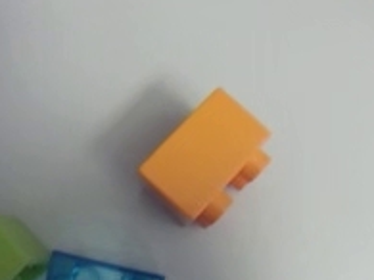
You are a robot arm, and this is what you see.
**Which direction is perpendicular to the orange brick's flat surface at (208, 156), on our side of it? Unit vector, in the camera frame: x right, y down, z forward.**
[0.06, -0.24, -0.97]

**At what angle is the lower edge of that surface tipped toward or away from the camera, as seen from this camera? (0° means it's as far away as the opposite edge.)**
12 deg toward

